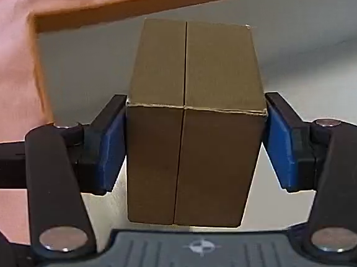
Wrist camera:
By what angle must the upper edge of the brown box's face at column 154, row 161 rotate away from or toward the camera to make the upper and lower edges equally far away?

turn it 44° away from the camera

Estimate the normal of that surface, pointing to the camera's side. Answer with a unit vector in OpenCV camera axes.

x=-0.04, y=0.65, z=-0.76

